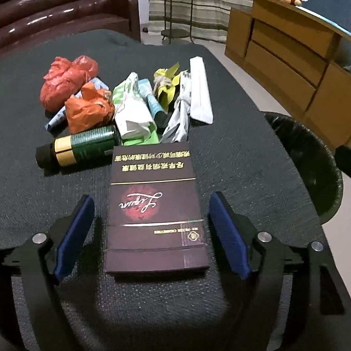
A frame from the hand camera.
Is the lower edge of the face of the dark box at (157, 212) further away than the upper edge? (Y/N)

N

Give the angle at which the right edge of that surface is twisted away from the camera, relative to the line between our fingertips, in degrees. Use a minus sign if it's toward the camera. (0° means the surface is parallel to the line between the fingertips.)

-4

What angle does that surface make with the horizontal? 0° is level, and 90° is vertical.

3 degrees.

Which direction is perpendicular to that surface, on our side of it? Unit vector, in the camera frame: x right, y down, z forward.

(0.03, -0.54, -0.84)

